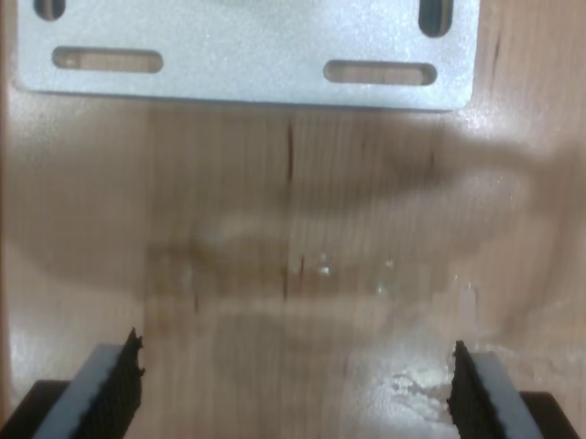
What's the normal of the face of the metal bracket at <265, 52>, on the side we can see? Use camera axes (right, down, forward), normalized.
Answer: [-0.02, 0.18, -0.98]
